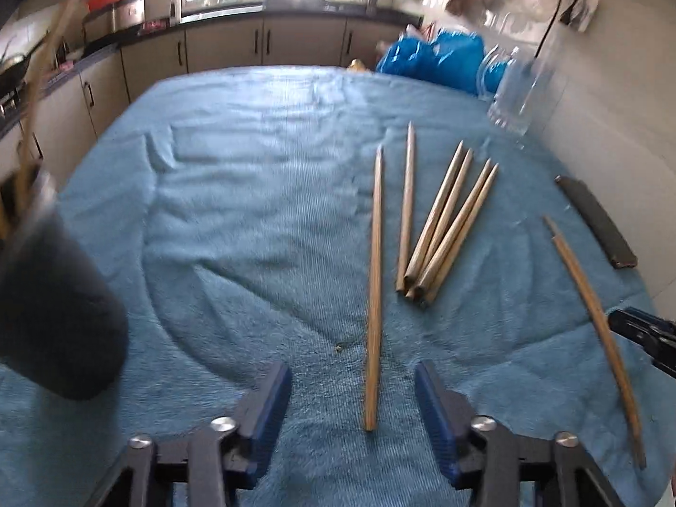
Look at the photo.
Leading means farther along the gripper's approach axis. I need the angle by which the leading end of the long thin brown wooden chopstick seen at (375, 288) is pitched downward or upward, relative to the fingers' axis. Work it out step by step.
Ends: upper (377, 146); lower (369, 431)
Axis, lower to upper (right, down, forward): [0.10, -0.75, 0.66]
Fingers: [0.04, -0.14, 0.99]
Result: 41° upward
